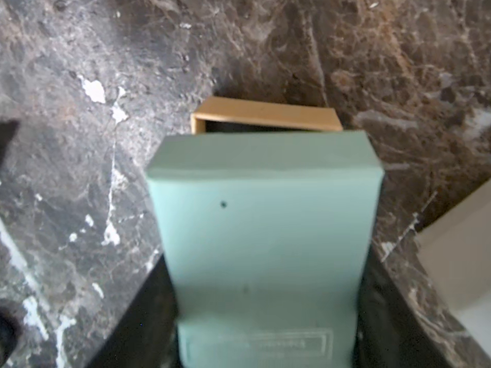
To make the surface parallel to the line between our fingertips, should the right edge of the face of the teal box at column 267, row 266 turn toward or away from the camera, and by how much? Turn it toward the camera by 1 deg
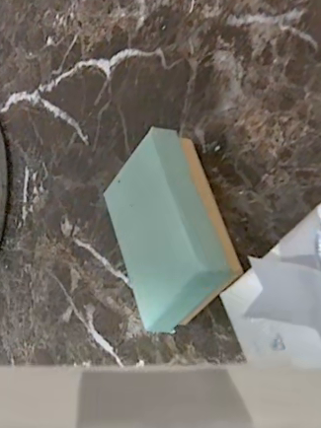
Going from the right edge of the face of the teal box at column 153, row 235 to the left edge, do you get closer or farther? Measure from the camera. Farther
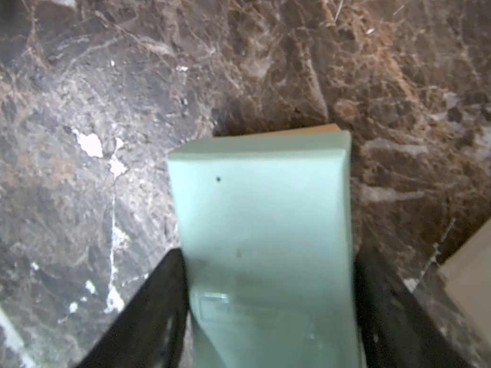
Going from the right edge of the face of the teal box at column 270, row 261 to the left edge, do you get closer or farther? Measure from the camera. Farther
